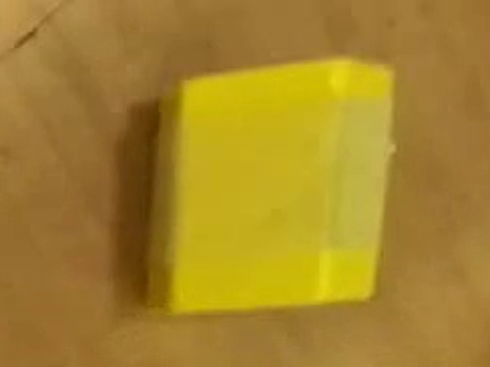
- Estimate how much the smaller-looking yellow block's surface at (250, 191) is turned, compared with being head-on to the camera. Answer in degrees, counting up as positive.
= 6
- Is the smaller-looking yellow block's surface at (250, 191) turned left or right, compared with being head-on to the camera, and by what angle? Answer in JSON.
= {"direction": "left", "degrees": 7}
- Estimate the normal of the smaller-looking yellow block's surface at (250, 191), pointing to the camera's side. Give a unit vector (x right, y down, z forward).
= [-0.12, -0.10, -0.99]
